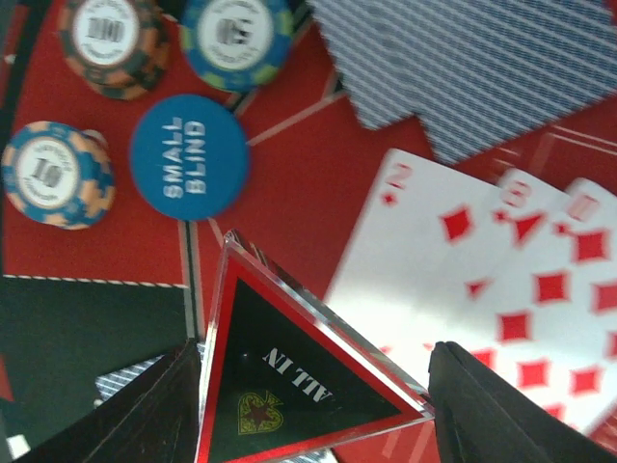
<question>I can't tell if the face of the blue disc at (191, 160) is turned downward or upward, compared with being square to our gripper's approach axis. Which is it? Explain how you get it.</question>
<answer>Normal (right, down, forward): [-0.14, 0.09, -0.99]
Fingers: [0.01, -0.43, 0.90]
Result: Up</answer>
